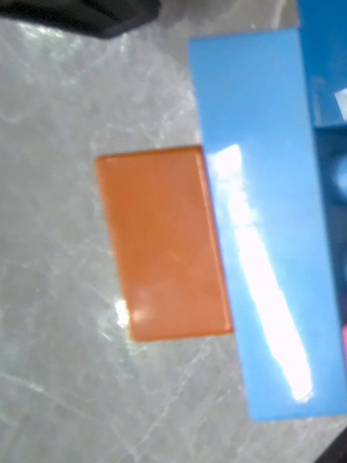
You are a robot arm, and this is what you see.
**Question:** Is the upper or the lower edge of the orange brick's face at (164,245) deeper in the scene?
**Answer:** The lower edge

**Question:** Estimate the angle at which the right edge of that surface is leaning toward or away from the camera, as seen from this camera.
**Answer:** 41° toward the camera

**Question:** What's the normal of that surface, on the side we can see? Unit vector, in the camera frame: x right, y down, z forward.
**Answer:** x=-0.63, y=0.15, z=-0.76

